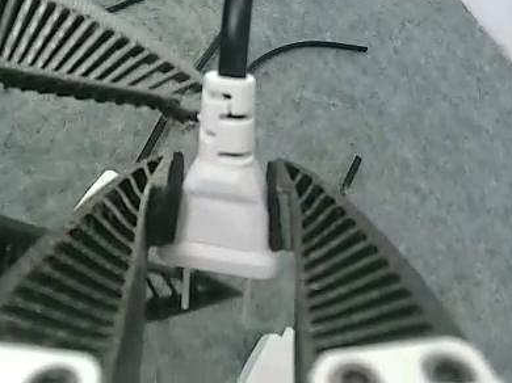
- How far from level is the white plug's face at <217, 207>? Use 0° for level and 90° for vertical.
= 38°.
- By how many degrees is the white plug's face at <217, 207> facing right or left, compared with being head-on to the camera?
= Left by 5°.
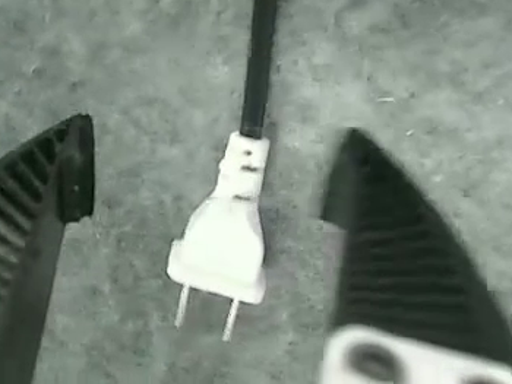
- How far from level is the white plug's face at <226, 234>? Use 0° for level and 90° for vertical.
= 9°.
